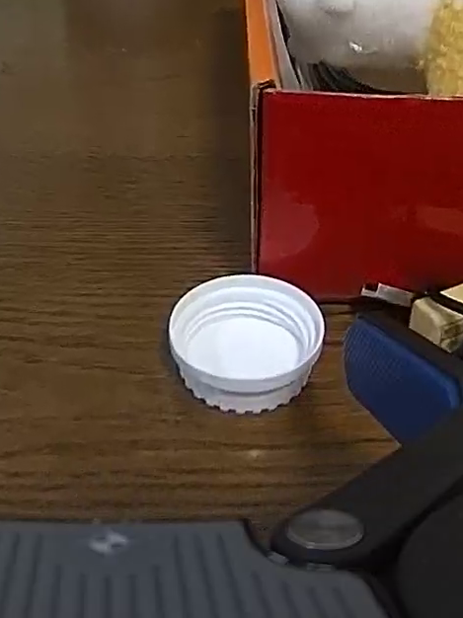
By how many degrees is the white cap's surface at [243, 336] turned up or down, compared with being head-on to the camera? 42 deg up
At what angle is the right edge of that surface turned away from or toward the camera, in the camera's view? 0 deg
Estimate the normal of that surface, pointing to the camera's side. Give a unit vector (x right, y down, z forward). (-0.01, -0.69, -0.72)
